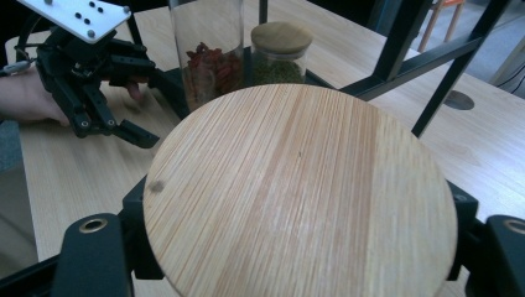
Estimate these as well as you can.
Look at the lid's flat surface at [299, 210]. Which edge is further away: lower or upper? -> Upper.
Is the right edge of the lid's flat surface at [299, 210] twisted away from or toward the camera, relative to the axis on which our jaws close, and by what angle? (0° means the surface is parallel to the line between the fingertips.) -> 2° toward.
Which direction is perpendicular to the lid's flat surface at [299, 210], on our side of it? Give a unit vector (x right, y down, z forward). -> x=-0.02, y=-0.65, z=-0.76
